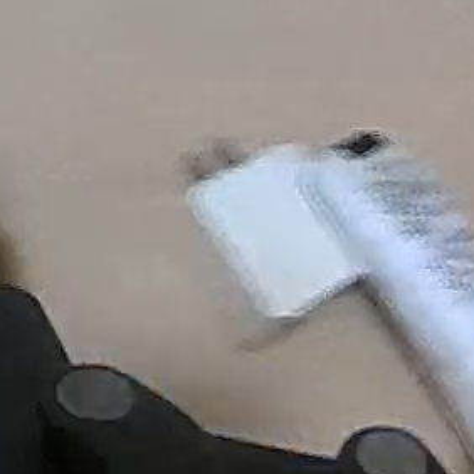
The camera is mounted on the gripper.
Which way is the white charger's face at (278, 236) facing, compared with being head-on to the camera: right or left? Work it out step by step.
Normal (right, down, forward): x=0.30, y=-0.48, z=-0.83
Result: Right.

